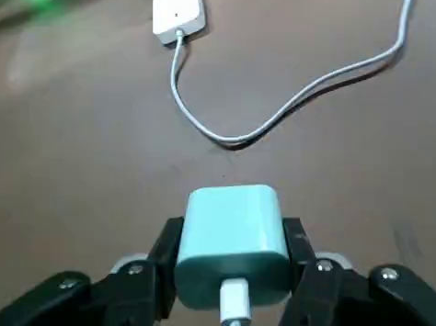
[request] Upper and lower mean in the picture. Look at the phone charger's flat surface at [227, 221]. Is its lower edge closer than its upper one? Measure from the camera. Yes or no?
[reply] yes
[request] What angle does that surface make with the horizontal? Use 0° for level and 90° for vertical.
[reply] 34°
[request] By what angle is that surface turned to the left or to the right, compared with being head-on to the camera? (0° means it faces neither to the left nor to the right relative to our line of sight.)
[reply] to the left by 8°
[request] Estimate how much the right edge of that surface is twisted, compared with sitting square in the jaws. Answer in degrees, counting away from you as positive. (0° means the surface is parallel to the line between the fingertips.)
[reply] -2
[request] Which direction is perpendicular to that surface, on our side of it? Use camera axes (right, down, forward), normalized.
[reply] x=-0.10, y=-0.84, z=-0.53
